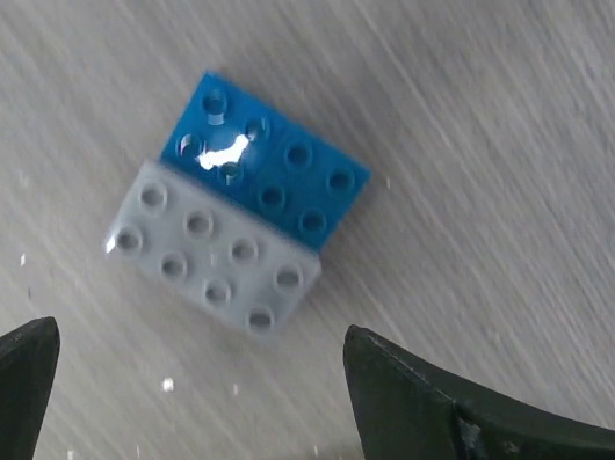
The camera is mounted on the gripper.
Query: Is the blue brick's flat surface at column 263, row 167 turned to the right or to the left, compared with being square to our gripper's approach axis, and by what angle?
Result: 11° left
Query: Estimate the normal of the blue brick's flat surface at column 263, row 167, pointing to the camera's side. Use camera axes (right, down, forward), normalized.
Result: (0.02, 0.20, -0.98)
